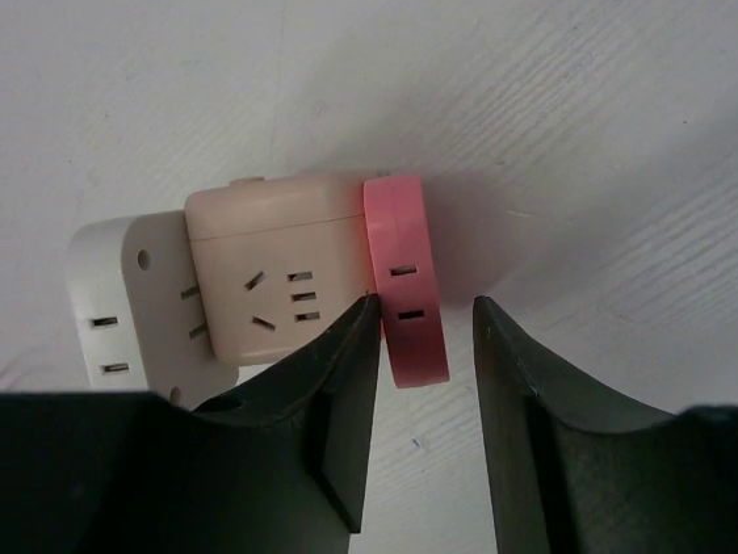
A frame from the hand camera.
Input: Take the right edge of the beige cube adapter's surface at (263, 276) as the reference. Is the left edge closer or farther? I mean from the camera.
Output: farther
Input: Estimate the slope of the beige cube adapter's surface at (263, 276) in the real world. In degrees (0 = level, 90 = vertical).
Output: 10 deg
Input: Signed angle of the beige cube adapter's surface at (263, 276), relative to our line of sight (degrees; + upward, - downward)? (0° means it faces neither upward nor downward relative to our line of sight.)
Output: -15
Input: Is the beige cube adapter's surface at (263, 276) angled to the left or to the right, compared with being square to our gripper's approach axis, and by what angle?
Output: to the left by 10 deg
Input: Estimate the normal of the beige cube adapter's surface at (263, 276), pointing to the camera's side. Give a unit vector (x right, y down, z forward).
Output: x=-0.25, y=0.24, z=-0.94
